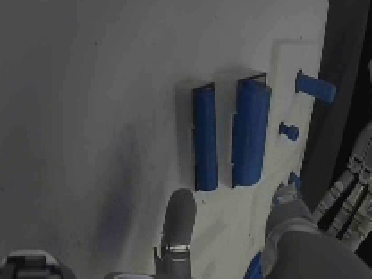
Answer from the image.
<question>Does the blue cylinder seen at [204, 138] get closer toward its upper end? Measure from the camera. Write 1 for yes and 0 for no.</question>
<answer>1</answer>
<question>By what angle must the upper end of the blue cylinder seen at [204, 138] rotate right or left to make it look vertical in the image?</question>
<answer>0°</answer>
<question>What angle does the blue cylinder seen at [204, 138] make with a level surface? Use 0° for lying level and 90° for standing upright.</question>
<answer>2°</answer>
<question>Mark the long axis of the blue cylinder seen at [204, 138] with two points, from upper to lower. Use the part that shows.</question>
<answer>[204, 84] and [204, 190]</answer>
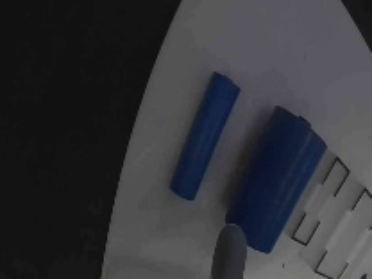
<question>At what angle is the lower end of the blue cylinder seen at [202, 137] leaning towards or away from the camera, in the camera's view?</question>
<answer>5° away</answer>
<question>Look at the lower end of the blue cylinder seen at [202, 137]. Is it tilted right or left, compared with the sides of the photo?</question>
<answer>left</answer>
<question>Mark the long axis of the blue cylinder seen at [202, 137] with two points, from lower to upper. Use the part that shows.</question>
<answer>[179, 195] and [229, 78]</answer>
